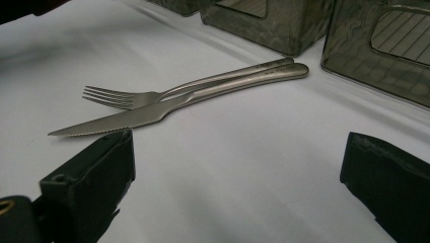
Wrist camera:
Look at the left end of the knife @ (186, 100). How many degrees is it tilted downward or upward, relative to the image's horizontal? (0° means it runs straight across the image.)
17° down
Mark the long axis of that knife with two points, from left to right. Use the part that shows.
(51, 142) and (307, 63)
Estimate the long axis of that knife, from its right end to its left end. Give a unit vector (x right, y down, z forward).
[-0.95, 0.30, -0.08]
